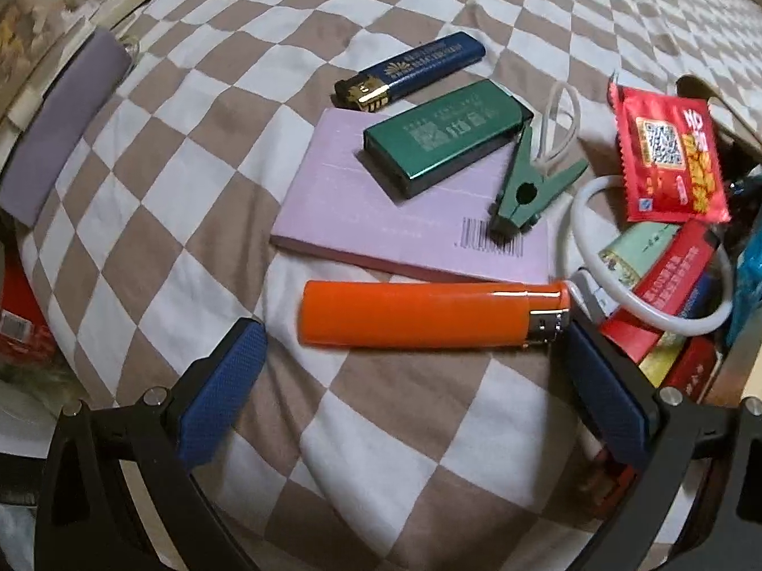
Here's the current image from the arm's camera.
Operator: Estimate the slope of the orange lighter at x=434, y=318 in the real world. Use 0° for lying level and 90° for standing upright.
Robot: 3 degrees
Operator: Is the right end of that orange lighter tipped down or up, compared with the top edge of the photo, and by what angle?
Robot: up by 1 degree
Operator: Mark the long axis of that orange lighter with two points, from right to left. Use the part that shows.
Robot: x=571, y=311 and x=297, y=315
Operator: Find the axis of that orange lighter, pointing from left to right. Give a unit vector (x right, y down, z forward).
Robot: x=1.00, y=0.01, z=-0.07
